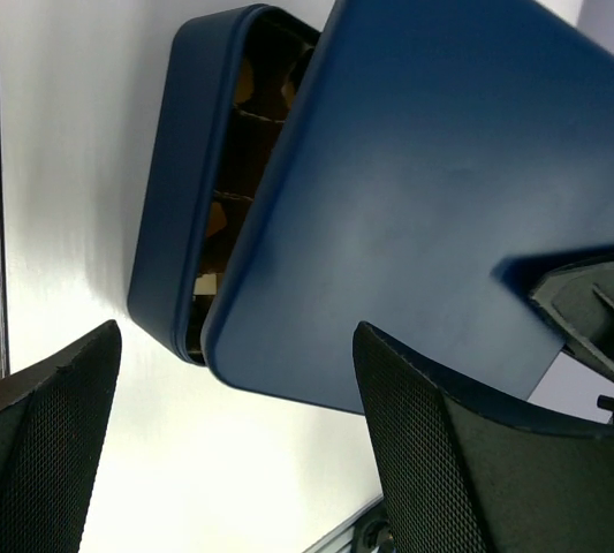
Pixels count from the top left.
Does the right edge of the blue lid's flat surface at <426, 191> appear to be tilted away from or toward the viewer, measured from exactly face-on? Away
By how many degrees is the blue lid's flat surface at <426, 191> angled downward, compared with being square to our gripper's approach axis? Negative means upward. -27
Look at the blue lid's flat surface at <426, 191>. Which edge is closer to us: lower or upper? Upper
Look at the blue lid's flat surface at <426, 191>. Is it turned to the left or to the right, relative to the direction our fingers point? Right
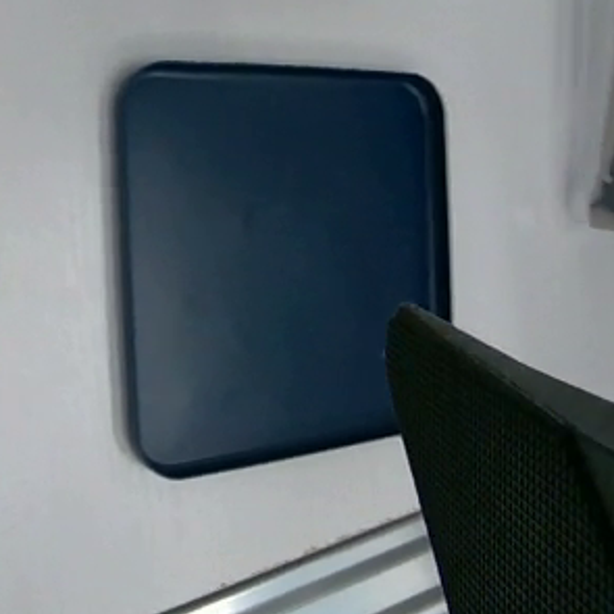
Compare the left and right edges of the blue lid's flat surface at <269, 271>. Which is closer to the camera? Left
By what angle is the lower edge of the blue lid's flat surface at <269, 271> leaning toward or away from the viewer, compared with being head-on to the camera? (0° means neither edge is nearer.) 3 degrees away
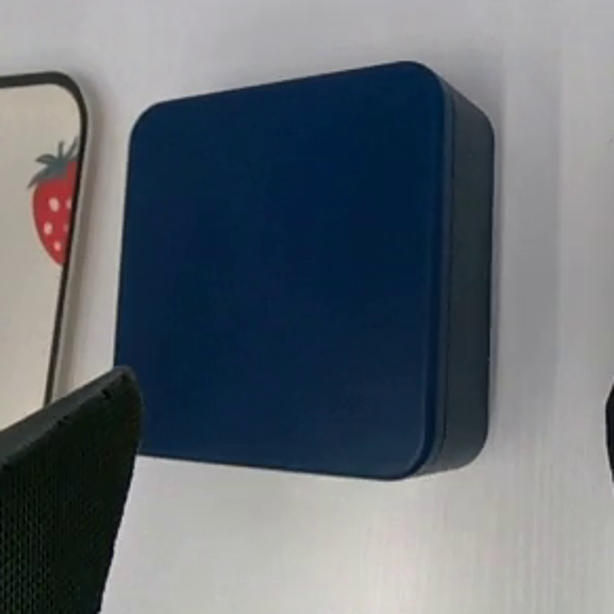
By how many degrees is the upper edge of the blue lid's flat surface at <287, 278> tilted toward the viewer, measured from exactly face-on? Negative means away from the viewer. -9
